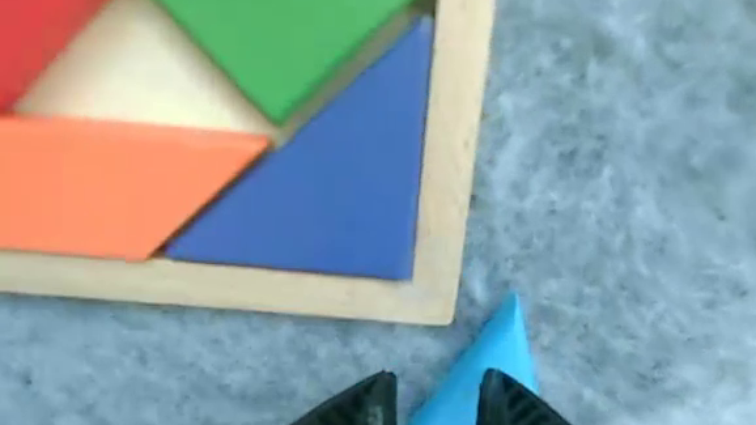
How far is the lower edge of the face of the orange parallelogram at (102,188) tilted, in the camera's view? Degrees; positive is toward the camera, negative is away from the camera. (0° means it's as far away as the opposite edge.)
-17

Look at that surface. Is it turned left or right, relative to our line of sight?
left

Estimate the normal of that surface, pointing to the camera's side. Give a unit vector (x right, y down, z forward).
(-0.13, 0.27, -0.95)

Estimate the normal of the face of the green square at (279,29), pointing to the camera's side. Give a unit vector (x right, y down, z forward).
(-0.09, 0.32, -0.94)

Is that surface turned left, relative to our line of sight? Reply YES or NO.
YES

